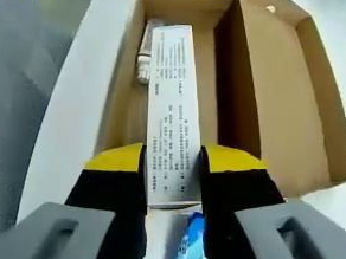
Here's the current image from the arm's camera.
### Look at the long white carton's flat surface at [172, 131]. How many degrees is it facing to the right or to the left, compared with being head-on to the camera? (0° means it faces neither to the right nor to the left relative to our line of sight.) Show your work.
Normal (right, down, forward): (-0.01, -0.41, -0.91)
Result: 1° to the left

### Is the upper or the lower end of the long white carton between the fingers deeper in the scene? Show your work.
Ends: lower [171, 209]; upper [174, 25]
Axis, upper to lower (right, down, forward): (-0.02, 0.91, -0.41)
Result: the upper end

